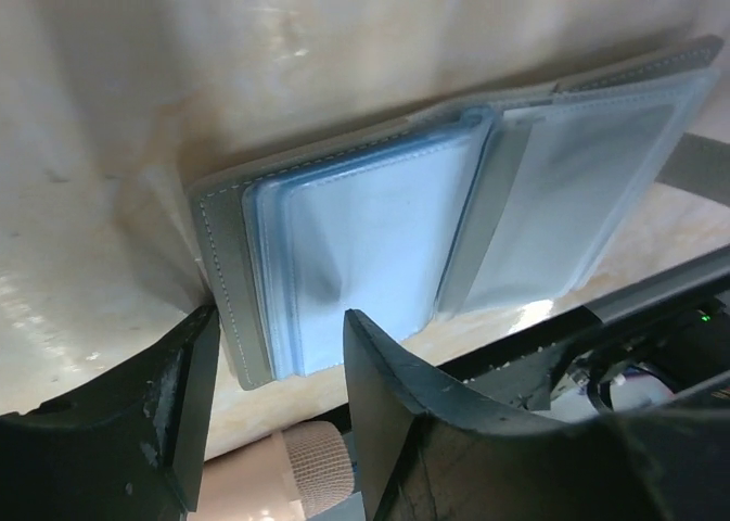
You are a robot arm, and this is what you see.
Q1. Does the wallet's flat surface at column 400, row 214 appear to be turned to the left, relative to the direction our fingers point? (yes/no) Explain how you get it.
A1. Normal (right, down, forward): [0.39, 0.68, -0.62]
Fingers: [-0.12, -0.76, 0.64]
Result: no

